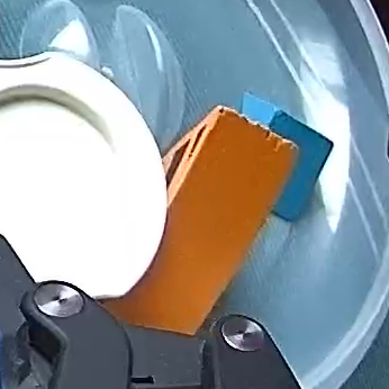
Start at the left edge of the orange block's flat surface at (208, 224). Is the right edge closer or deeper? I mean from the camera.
deeper

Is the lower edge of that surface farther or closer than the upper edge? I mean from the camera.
farther

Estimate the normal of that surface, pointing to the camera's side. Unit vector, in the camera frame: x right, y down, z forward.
x=0.48, y=0.33, z=-0.81

